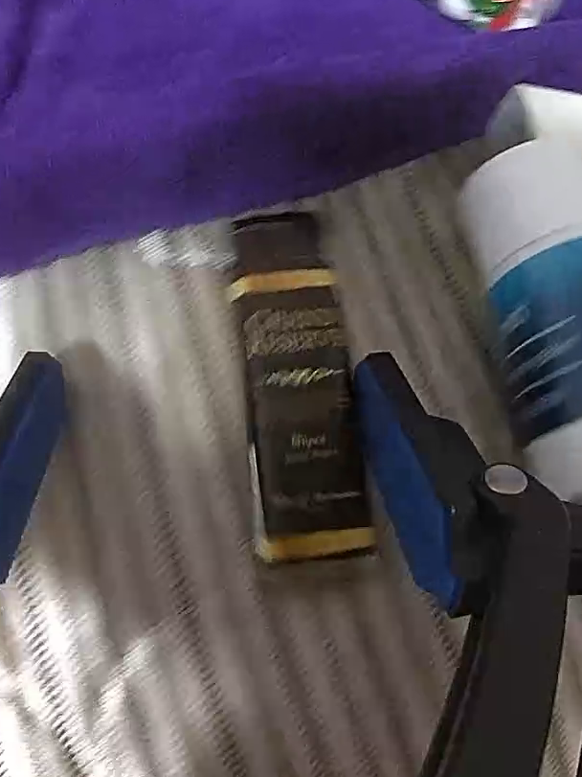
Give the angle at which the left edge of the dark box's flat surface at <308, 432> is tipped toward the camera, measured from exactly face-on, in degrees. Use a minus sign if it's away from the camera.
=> 7
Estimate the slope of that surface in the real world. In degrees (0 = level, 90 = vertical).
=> 5 deg
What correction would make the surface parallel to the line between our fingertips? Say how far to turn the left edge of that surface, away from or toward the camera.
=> Turn it toward the camera by 3 deg
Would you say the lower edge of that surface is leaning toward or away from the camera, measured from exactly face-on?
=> Toward
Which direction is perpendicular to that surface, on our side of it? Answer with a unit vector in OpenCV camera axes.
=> (0.09, -0.35, -0.93)
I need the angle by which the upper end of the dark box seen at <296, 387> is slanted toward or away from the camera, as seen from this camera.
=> Away by 23 deg
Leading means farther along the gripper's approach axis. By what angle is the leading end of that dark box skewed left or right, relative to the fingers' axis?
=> Left by 4 deg
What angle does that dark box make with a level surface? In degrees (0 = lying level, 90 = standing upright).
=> 6 deg
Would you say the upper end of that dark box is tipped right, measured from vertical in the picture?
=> No
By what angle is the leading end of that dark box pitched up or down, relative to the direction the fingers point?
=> Up by 35 deg
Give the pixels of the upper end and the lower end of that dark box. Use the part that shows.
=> <269, 212> and <319, 561>
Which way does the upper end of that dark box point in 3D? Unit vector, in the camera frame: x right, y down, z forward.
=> (-0.13, -0.92, 0.36)
